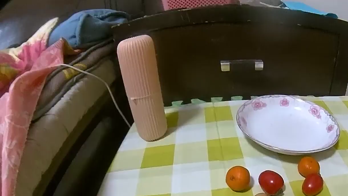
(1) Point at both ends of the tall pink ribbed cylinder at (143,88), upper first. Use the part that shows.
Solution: (133,36) and (155,140)
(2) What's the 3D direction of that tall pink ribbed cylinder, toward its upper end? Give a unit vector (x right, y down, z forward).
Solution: [-0.15, -0.91, -0.40]
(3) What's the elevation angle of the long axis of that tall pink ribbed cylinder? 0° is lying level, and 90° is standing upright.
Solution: 89°
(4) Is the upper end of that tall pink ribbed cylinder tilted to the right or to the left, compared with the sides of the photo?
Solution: left
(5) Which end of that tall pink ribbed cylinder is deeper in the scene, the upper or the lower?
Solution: lower
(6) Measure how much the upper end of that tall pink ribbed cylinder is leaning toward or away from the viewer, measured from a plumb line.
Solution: 0°
